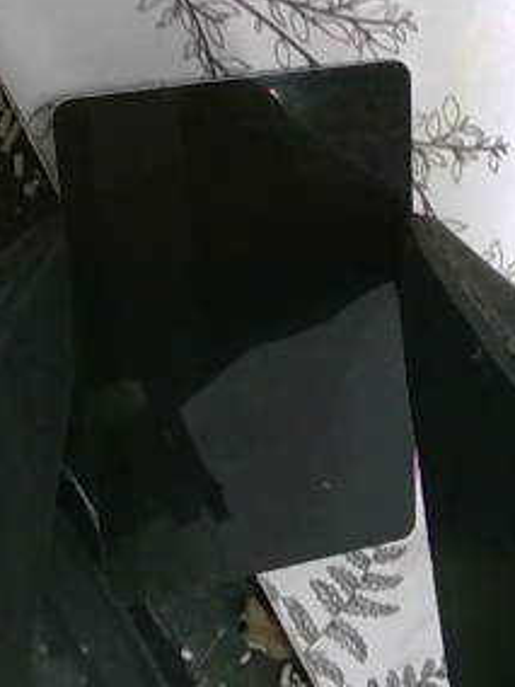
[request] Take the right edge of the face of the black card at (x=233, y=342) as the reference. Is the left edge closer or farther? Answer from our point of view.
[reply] closer
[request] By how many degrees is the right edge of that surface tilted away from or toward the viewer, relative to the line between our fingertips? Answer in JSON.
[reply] {"direction": "away", "degrees": 11}
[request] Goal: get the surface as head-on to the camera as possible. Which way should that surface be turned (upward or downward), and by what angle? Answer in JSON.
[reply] {"turn": "up", "degrees": 29}
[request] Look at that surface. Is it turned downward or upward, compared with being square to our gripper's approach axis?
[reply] up
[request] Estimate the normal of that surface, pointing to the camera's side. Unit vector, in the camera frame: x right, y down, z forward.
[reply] x=0.19, y=0.47, z=-0.86
